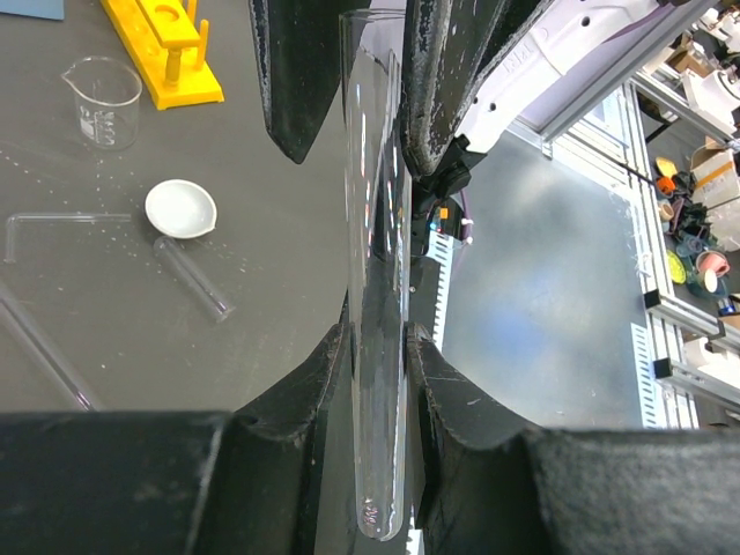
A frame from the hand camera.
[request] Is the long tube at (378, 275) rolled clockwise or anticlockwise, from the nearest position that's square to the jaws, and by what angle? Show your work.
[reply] Ends: upper (373, 10); lower (383, 539)
Axis, lower to upper (right, down, forward): x=-0.02, y=-0.95, z=-0.31
Fingers: x=0.02, y=-0.76, z=0.65
Result: Anticlockwise by 1 deg
